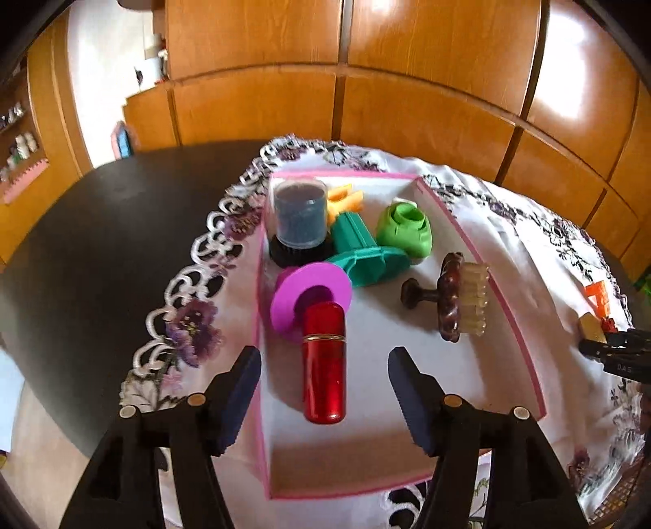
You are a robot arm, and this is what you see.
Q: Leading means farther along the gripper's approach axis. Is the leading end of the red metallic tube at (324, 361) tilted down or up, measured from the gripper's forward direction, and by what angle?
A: 53° up
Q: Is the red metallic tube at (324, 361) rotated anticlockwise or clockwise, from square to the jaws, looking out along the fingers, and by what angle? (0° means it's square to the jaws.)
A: 0°
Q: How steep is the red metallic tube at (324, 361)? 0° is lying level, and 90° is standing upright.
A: 16°
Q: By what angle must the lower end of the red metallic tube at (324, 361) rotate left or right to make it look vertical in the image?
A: 0°
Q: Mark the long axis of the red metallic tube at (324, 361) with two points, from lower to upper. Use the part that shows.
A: (324, 424) and (325, 298)
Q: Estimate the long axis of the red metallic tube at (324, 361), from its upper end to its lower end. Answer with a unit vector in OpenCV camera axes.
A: [0.00, 0.89, -0.45]
